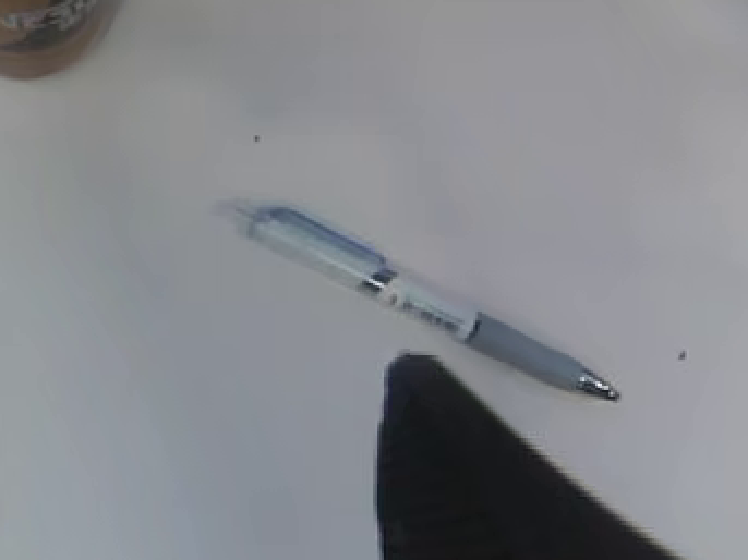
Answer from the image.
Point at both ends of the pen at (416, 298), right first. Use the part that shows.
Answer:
(615, 402) and (237, 205)
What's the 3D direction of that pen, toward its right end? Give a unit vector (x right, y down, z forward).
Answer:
x=0.88, y=0.46, z=0.13
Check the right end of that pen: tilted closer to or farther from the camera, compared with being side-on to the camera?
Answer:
Farther.
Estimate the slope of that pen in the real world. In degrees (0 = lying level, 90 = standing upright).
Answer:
3 degrees.
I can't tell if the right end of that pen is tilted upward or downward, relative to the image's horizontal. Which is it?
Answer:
Down.
